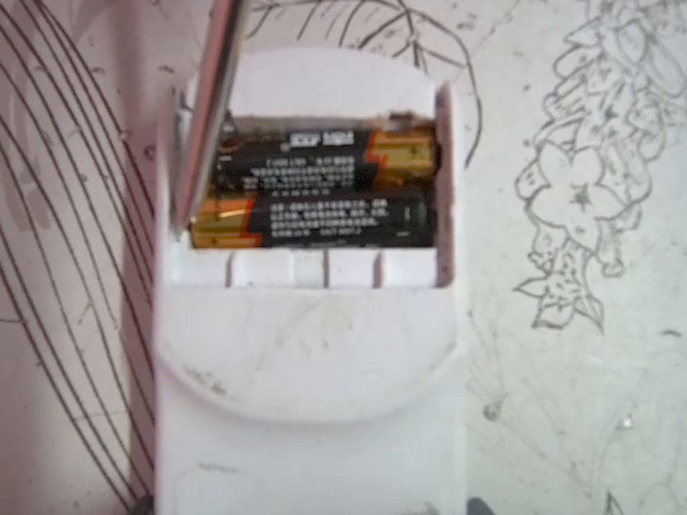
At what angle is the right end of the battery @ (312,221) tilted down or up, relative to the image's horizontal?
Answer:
2° up
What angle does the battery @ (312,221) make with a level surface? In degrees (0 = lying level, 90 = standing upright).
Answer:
1°
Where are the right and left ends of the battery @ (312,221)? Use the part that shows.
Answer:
(434,216) and (190,226)
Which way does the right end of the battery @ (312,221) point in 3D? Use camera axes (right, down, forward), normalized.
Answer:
[1.00, -0.04, 0.02]
